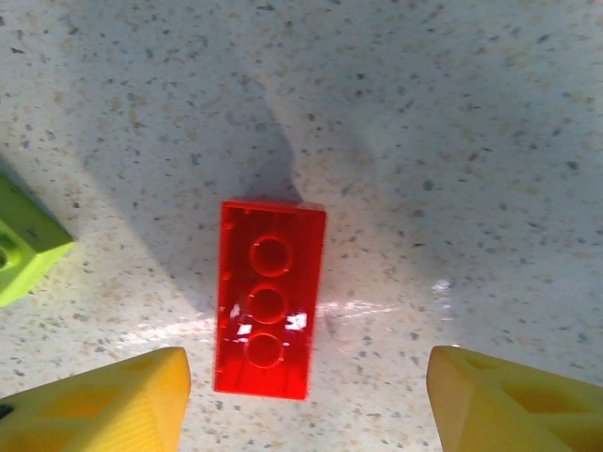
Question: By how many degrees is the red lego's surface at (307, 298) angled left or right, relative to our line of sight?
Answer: 0°

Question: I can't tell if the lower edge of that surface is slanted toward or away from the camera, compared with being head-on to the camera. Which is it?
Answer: away

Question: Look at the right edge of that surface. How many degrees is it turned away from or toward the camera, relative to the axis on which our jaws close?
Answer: 0°

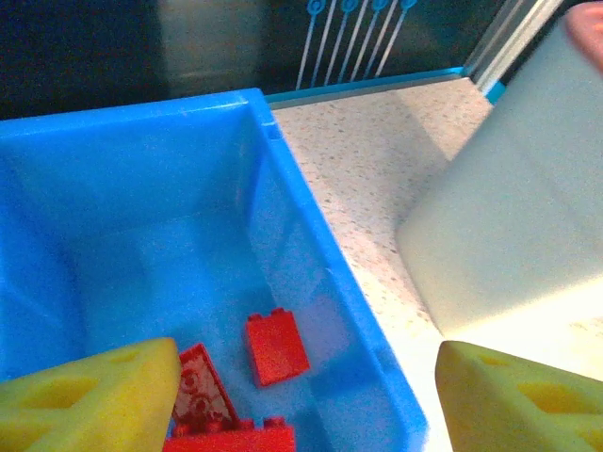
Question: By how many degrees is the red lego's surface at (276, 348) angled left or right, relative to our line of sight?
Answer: right by 8°

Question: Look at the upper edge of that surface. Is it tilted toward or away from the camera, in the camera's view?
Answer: away

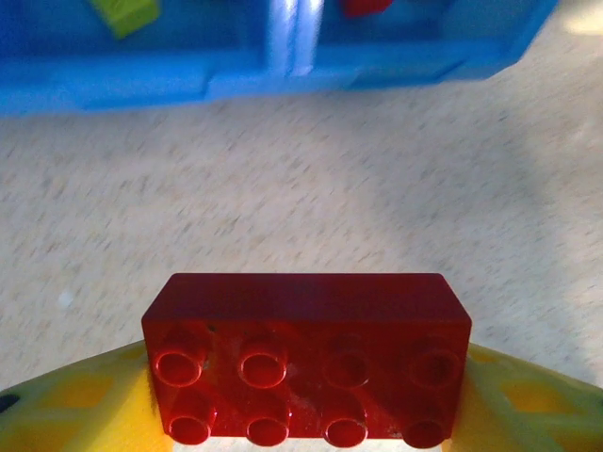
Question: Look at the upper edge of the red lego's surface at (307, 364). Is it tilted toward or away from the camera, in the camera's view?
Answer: toward

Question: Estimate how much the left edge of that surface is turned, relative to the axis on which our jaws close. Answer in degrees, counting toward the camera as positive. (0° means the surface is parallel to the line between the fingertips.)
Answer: 1

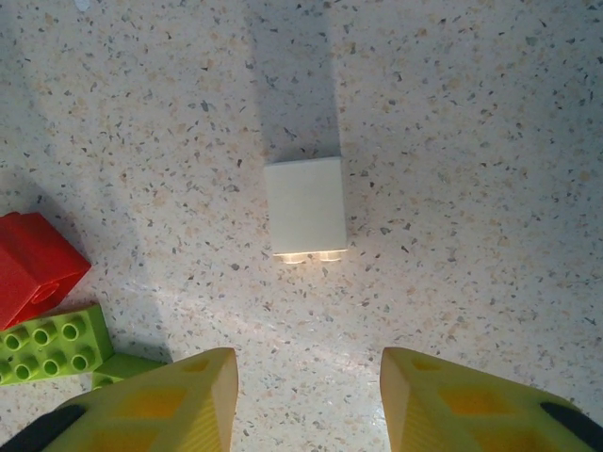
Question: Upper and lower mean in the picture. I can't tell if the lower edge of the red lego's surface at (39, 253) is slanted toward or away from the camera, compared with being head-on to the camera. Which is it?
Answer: toward

